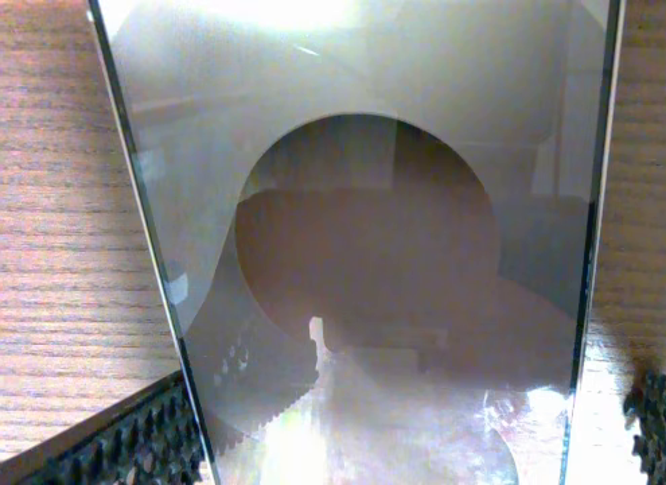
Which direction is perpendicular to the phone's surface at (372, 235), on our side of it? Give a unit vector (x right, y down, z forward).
x=-0.21, y=0.36, z=-0.91
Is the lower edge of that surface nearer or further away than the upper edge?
further away
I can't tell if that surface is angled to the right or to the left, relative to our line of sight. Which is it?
left
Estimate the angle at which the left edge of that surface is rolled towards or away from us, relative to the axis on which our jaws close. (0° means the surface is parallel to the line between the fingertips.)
0°
